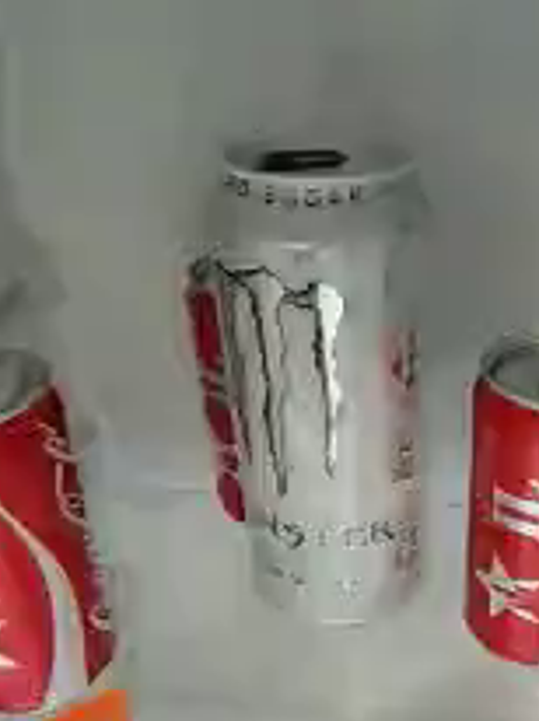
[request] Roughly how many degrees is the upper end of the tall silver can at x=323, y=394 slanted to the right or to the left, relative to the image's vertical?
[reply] 3 deg left
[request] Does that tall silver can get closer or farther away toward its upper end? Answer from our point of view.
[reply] closer
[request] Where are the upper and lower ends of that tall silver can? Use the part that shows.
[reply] x=309, y=144 and x=336, y=622
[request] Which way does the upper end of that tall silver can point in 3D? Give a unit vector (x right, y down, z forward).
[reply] (-0.07, -0.91, -0.41)
